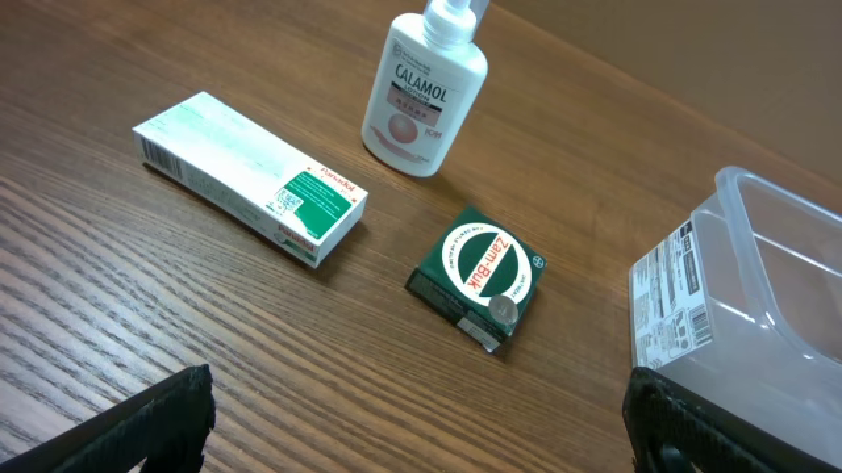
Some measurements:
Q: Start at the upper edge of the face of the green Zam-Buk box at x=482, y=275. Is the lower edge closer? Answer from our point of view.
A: Yes.
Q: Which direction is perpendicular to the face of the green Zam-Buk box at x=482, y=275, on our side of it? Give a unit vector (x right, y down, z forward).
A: [0.27, -0.53, -0.81]
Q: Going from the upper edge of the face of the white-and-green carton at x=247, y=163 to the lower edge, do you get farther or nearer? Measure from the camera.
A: Nearer.
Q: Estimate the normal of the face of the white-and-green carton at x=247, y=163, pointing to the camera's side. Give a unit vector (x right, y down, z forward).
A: [0.28, -0.58, -0.76]
